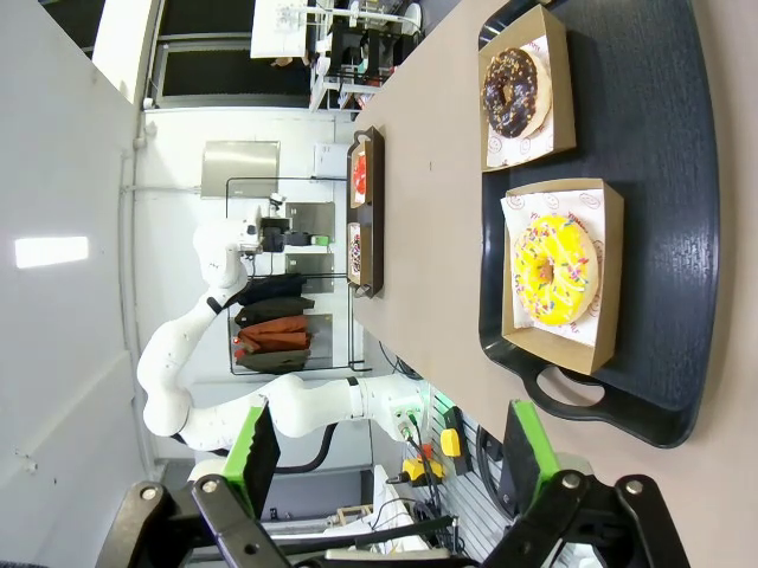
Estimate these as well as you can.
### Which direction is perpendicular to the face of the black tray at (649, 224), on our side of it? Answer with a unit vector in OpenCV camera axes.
[-0.95, 0.02, -0.30]

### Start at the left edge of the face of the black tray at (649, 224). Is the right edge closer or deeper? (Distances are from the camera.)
Closer

